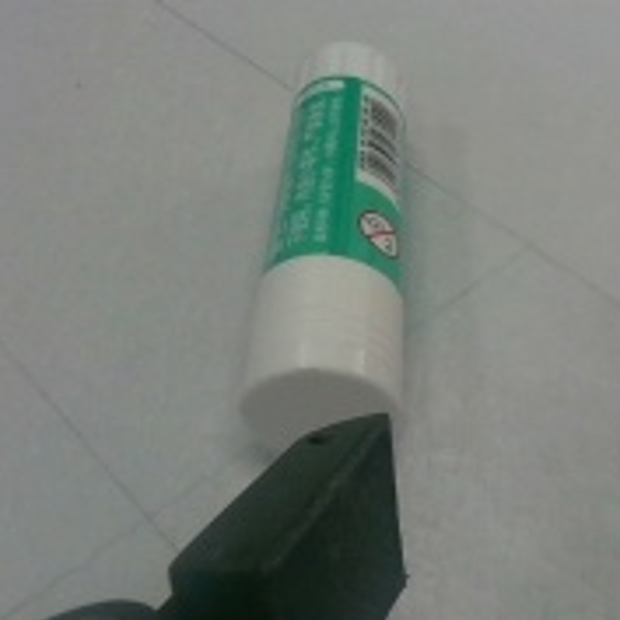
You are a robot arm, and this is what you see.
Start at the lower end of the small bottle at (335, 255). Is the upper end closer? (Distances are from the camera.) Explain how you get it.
Ends: upper (352, 43); lower (321, 451)
Axis, lower to upper (right, down, forward): x=0.08, y=-0.74, z=0.66
Result: no
